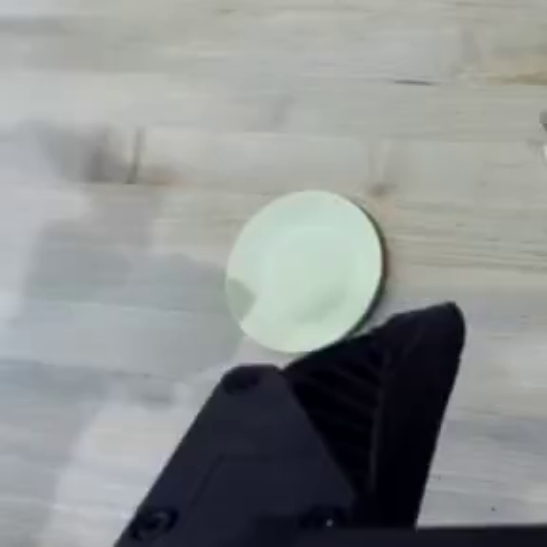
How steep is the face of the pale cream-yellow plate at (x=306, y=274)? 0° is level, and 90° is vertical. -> 1°
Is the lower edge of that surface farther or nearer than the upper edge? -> nearer
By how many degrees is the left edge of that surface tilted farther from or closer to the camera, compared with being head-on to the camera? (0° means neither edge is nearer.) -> 32° farther from the camera
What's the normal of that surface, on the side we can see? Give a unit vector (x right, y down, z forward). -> x=-0.55, y=-0.19, z=-0.81
